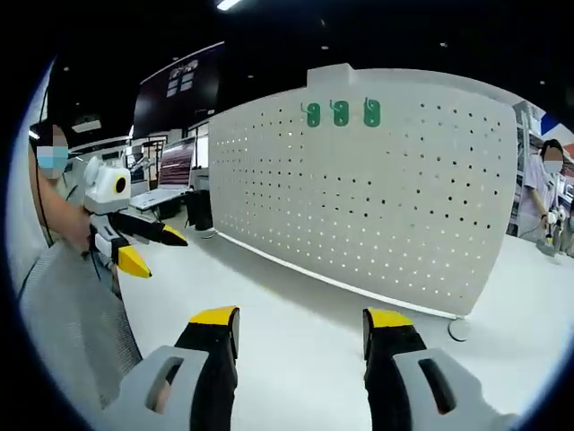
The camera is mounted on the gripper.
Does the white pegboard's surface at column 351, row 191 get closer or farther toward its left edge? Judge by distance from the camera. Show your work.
Normal (right, down, forward): (-0.62, 0.23, -0.75)
Result: farther
